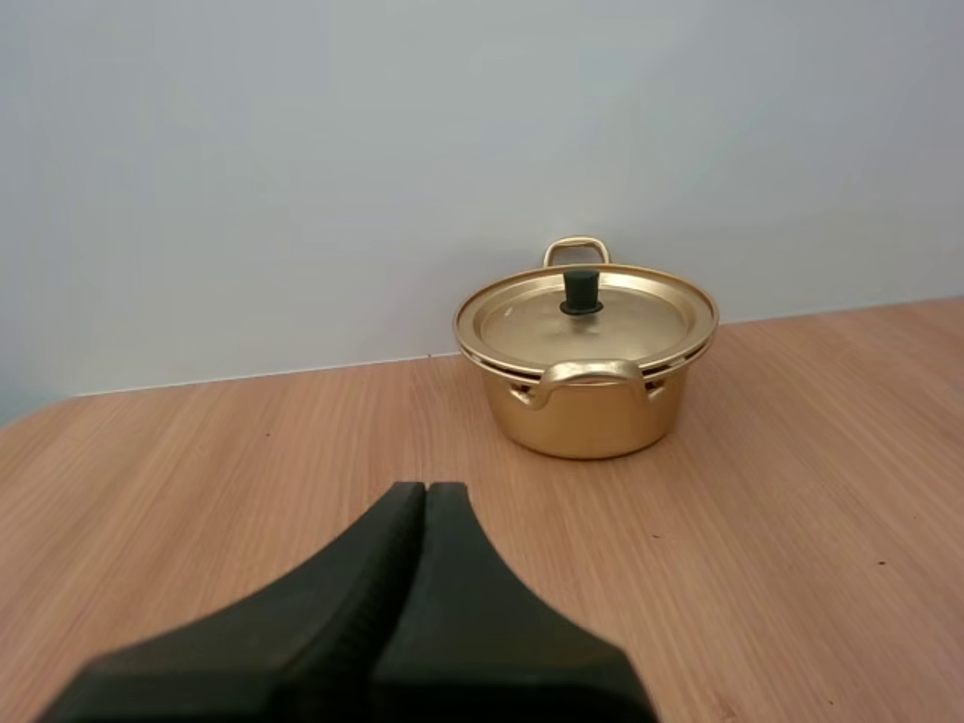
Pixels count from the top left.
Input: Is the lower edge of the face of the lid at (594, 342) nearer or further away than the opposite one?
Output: nearer
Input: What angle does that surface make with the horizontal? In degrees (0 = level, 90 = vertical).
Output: 0°
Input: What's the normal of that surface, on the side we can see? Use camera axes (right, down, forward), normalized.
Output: [-0.10, -0.88, -0.47]
